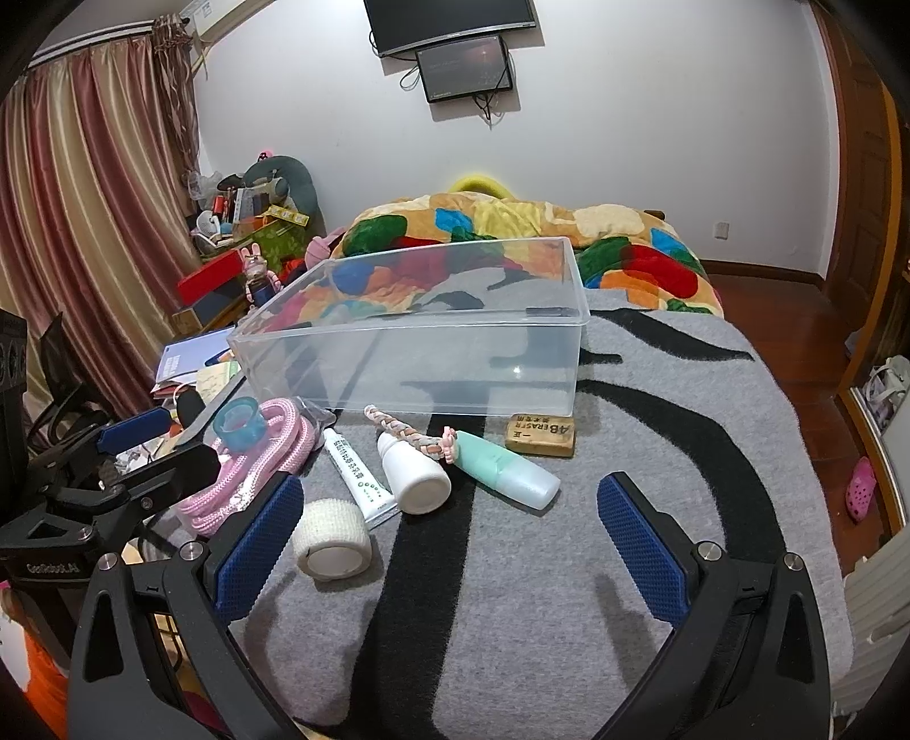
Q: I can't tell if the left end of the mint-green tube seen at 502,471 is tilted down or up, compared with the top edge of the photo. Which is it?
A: up
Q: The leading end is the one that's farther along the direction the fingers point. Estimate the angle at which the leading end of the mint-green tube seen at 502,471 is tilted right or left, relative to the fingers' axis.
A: left by 49°
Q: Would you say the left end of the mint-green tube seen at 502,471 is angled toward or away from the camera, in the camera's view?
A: away
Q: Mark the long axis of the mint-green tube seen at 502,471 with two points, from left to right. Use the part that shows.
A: 450,442 and 554,499
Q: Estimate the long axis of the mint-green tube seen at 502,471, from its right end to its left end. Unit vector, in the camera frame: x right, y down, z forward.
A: x=-0.75, y=-0.32, z=0.57
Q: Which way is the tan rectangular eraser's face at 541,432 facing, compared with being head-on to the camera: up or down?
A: up
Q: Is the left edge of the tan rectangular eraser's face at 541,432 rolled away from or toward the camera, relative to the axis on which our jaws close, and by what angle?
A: away by 10°
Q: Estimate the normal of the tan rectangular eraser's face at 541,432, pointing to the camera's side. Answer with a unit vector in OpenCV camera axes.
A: x=-0.16, y=-0.80, z=-0.58
